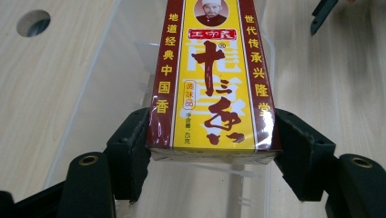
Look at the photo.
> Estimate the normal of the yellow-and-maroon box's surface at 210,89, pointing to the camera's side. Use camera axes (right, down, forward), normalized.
(0.00, -0.45, -0.90)
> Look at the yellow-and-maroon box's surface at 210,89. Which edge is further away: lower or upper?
the upper edge
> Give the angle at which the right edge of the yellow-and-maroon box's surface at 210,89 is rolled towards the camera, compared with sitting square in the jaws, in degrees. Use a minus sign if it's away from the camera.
0
